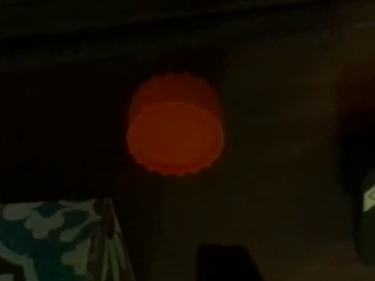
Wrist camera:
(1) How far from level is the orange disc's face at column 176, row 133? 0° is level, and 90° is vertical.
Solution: 11°
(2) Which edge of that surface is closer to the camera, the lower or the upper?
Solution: The upper edge
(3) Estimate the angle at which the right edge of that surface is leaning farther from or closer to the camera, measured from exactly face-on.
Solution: 5° closer to the camera
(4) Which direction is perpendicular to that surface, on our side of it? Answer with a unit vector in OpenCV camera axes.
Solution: (-0.05, 0.50, -0.86)
